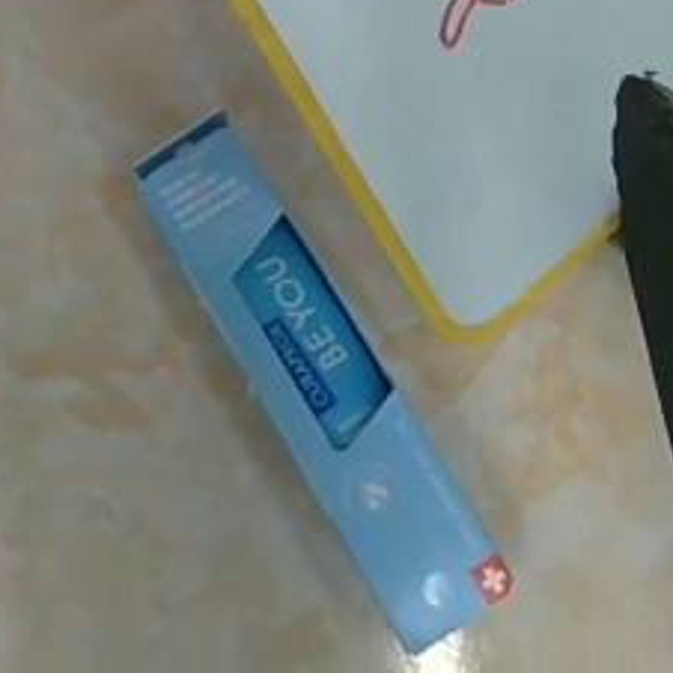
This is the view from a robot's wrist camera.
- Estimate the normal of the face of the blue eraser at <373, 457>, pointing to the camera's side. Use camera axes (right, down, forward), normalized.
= x=-0.02, y=-0.11, z=-0.99
